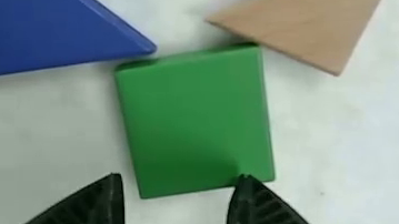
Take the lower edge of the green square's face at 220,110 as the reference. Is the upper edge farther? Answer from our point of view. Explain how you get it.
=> Normal (right, down, forward): x=0.03, y=0.33, z=-0.94
Result: No.
